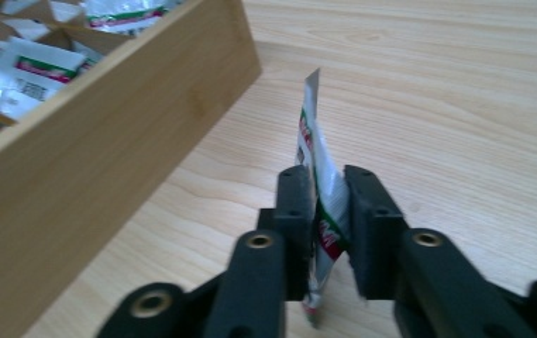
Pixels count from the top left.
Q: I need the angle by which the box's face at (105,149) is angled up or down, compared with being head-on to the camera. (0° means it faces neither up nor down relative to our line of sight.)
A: 17 degrees down
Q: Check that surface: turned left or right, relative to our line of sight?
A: Right
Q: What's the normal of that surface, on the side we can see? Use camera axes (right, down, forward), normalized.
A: x=0.82, y=0.29, z=-0.49
